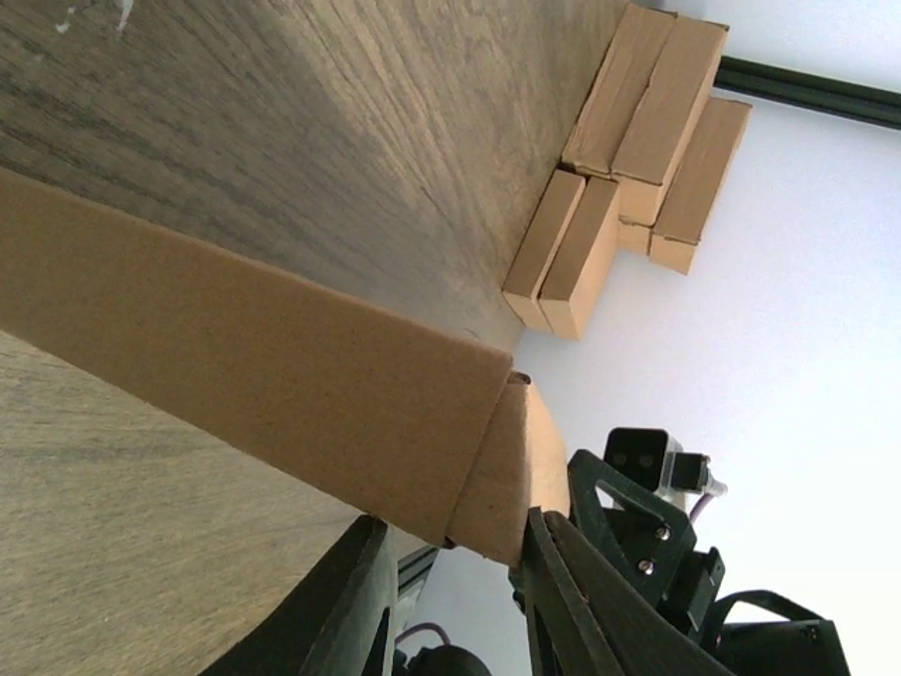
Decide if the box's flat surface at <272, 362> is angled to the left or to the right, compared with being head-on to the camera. To the left.
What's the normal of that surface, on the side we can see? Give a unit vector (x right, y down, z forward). (-0.23, -0.25, -0.94)
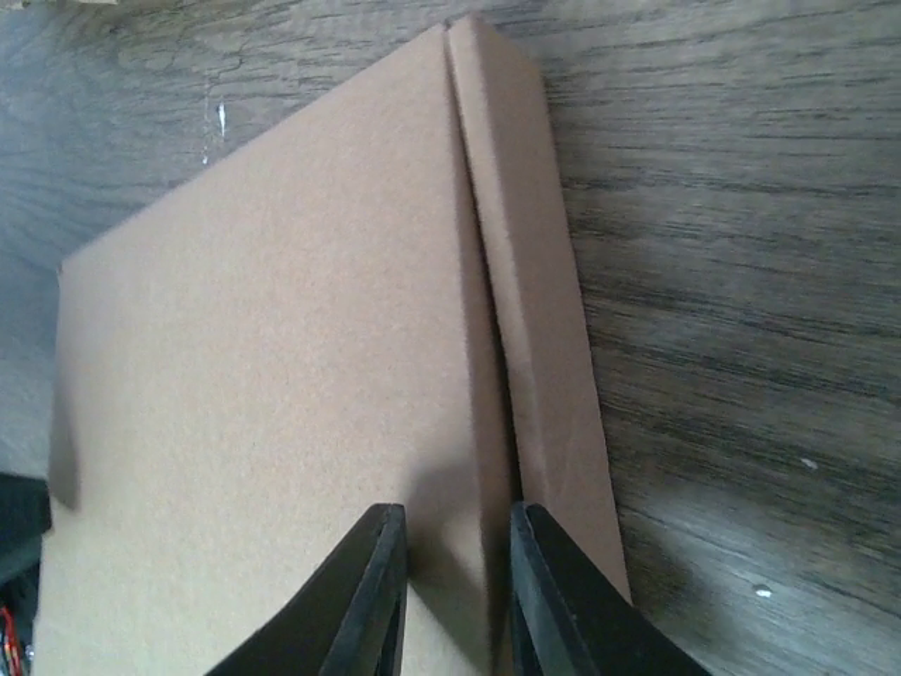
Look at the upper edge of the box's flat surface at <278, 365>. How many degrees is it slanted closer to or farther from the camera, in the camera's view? Farther from the camera by 4°.
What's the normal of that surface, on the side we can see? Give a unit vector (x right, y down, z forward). (-0.60, -0.08, -0.79)
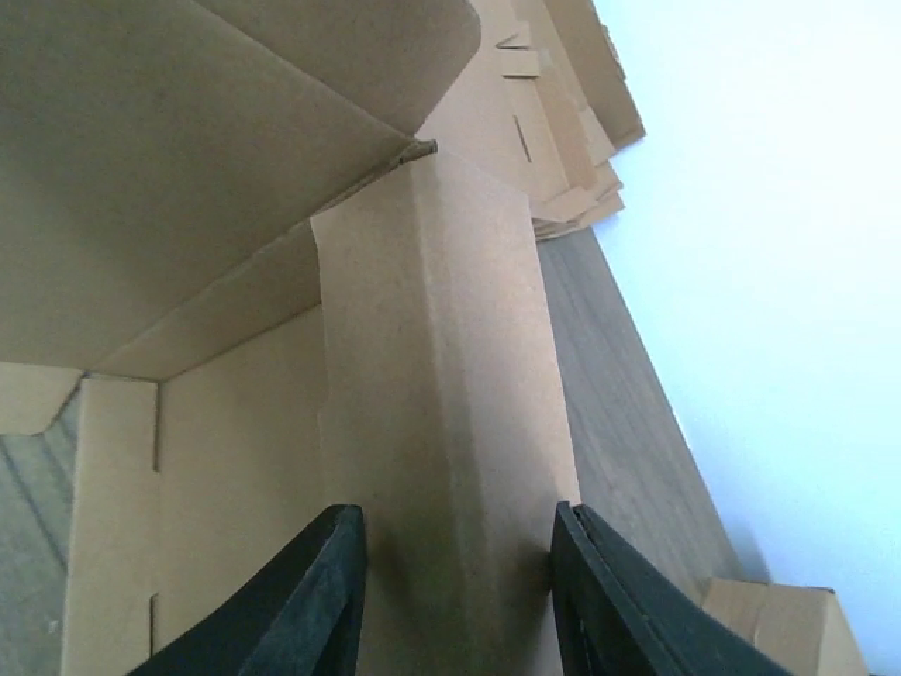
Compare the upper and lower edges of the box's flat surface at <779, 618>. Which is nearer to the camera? The lower edge.
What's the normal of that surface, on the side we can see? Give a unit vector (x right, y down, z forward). (-0.39, -0.91, -0.11)
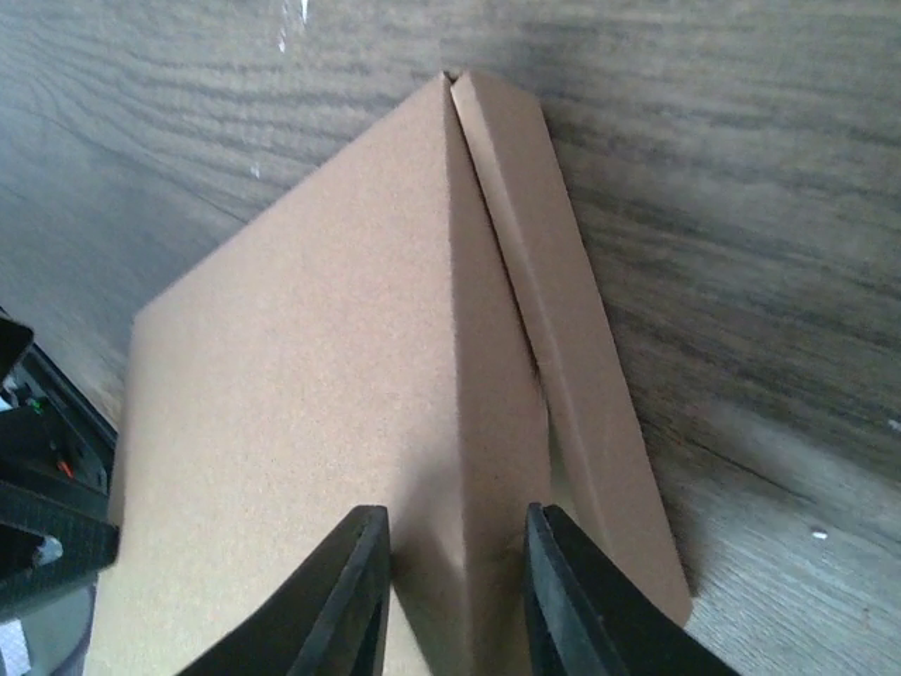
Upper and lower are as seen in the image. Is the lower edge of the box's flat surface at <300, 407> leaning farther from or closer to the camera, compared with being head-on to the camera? Closer to the camera.
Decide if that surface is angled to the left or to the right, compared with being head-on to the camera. To the left.
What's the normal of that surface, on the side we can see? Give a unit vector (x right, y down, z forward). (-0.70, -0.21, -0.68)
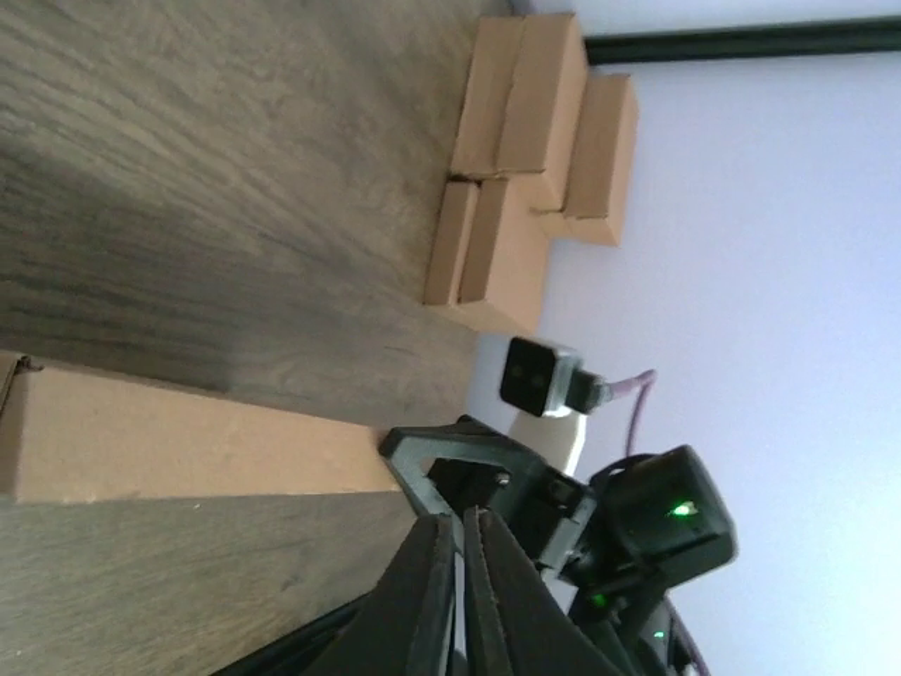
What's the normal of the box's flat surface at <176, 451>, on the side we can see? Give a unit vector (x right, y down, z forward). (0.93, -0.16, -0.33)
